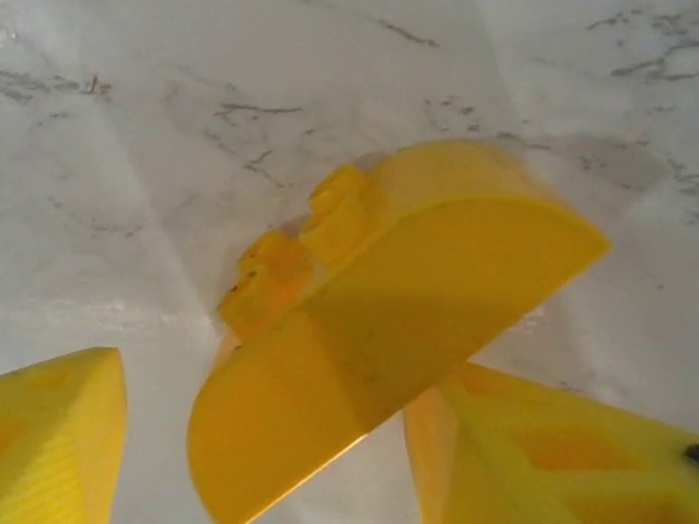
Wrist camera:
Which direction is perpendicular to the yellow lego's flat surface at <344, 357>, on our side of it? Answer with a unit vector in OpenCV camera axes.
[-0.06, 0.37, -0.93]

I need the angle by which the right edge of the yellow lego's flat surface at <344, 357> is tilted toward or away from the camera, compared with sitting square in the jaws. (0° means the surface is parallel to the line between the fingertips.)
10° toward

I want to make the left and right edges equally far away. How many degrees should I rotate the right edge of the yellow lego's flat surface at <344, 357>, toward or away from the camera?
turn it 5° away from the camera

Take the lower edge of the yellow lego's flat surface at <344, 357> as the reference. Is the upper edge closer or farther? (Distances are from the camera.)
closer

